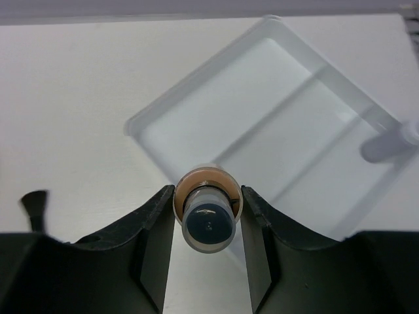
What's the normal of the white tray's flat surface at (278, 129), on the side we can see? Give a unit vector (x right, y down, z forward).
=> [0.03, -0.29, -0.96]
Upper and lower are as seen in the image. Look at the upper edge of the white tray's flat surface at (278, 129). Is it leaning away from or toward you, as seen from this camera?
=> Away.
